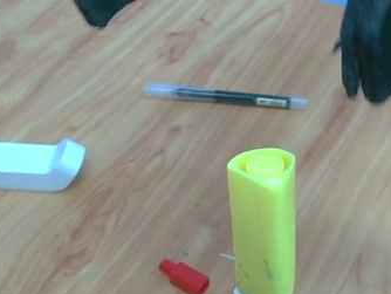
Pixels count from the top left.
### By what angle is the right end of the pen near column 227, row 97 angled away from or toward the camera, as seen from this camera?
toward by 5°

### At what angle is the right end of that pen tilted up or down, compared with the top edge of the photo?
down by 6°

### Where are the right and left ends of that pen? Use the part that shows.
column 307, row 104 and column 144, row 89

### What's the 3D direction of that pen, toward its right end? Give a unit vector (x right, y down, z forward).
[0.99, 0.08, -0.14]

